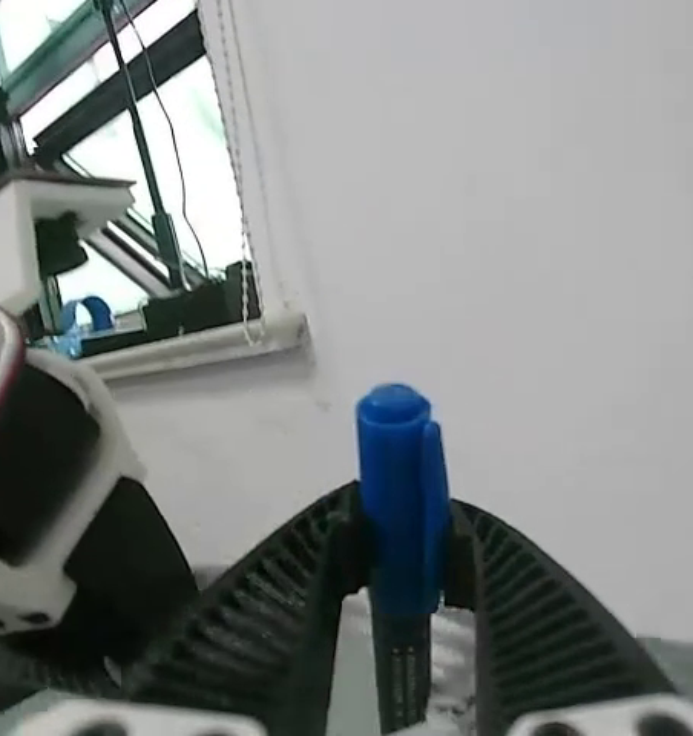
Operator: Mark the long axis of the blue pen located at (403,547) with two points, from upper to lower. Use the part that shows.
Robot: (403,385) and (404,731)
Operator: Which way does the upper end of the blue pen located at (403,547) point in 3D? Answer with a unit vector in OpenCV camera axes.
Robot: [-0.03, -0.95, -0.31]
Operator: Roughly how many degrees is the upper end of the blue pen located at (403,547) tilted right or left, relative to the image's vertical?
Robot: 0 degrees.
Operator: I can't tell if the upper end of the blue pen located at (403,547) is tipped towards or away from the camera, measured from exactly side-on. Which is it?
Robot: Towards.
